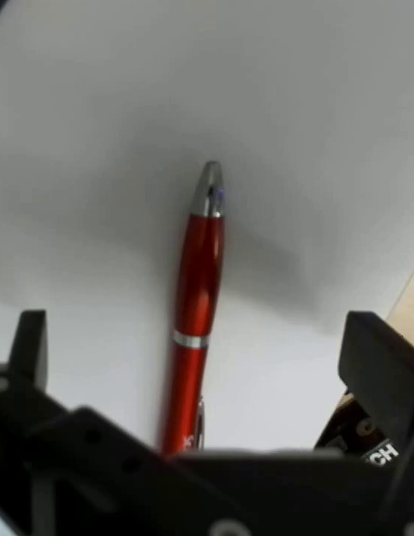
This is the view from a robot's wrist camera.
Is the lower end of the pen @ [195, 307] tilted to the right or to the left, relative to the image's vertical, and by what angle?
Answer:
To the left by 7 deg.
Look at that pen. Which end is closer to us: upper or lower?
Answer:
The upper end.
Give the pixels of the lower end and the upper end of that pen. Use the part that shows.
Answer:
[177, 457] and [213, 161]
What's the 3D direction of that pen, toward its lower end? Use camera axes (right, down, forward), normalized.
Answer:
x=-0.12, y=0.95, z=0.29
